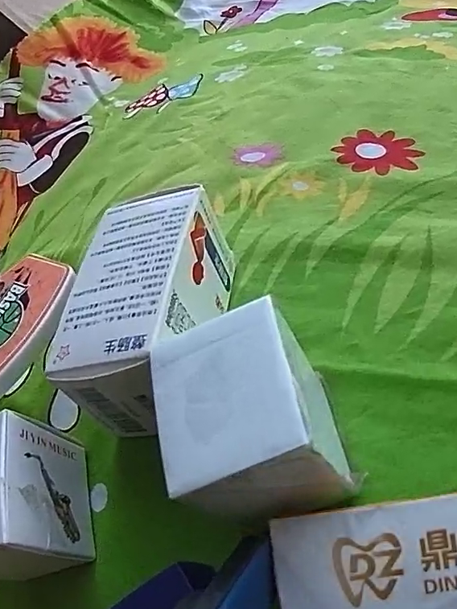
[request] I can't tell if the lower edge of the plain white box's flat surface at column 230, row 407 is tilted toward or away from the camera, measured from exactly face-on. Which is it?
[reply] Toward.
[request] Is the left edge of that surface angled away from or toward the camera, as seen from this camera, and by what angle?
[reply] Away by 27°.
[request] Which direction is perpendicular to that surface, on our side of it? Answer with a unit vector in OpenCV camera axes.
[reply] (-0.40, -0.57, -0.72)
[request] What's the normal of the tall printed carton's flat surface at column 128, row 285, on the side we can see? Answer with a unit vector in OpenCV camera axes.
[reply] (-0.35, -0.61, -0.72)
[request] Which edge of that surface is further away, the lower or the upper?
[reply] Upper.
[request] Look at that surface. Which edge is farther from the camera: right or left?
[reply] Left.
